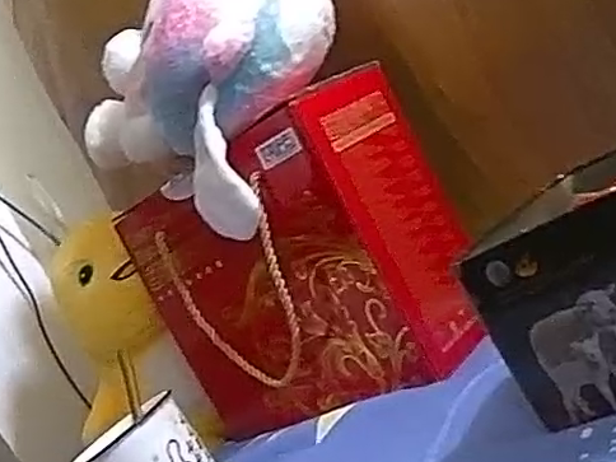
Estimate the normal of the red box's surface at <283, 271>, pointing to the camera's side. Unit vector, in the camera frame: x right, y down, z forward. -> [-0.54, 0.35, -0.76]
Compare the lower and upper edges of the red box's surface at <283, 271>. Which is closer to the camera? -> Upper
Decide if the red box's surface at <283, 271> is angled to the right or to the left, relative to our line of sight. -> Left
